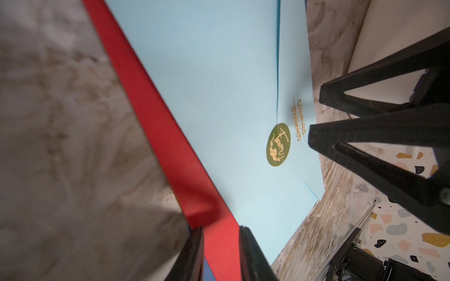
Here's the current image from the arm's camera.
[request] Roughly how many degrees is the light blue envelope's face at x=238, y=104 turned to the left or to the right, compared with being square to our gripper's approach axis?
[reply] 36 degrees right
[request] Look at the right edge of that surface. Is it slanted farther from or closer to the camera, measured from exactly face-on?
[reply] farther
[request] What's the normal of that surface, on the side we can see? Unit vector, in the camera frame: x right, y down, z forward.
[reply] [0.60, 0.21, -0.77]
